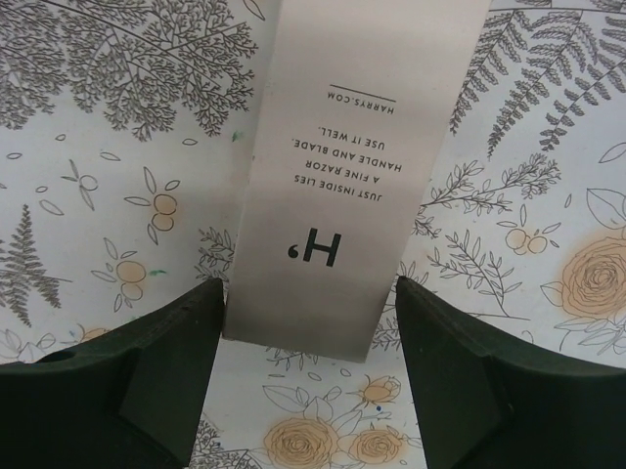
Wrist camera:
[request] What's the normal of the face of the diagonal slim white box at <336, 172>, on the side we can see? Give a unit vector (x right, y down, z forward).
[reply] x=0.01, y=0.34, z=-0.94
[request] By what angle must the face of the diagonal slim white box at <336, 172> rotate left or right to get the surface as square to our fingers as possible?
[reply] turn it 1 deg left
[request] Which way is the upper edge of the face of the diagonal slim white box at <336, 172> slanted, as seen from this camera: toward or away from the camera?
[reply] toward
